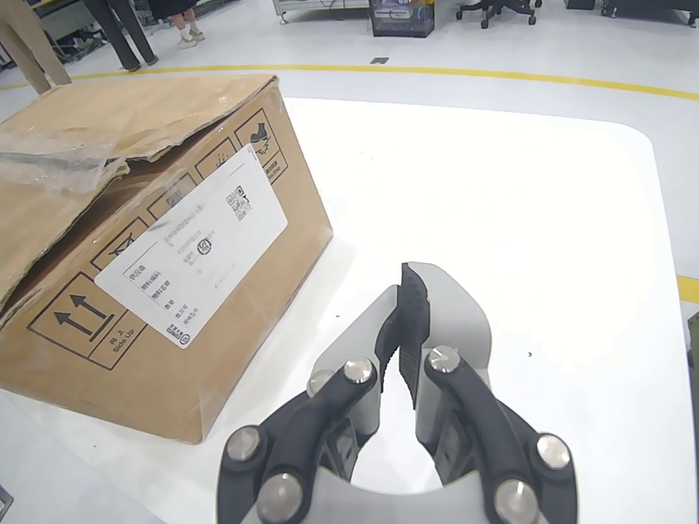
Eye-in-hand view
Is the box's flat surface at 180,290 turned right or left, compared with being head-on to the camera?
right
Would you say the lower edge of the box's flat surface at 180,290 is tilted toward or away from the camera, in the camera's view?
away
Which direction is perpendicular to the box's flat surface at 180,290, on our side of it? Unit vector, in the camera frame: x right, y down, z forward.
(0.87, 0.20, -0.46)
